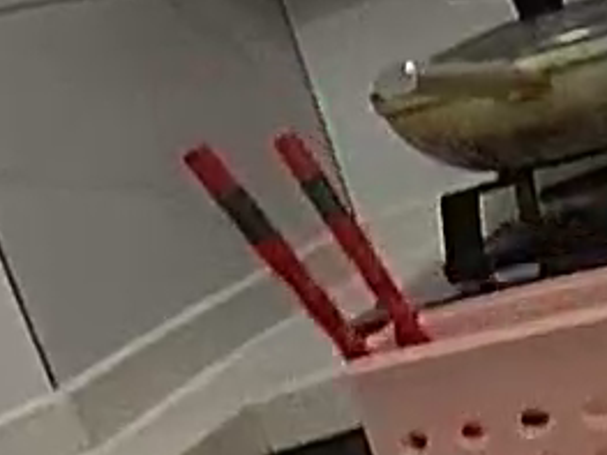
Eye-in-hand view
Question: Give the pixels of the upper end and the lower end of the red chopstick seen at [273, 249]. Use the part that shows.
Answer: [189, 147] and [357, 354]

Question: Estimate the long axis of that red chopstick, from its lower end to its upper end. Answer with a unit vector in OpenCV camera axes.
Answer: [-0.61, -0.78, 0.13]

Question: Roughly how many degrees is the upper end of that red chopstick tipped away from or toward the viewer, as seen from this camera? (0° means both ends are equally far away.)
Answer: away from the viewer by 8°

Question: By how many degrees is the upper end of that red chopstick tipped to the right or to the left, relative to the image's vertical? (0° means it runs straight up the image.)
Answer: to the left by 39°

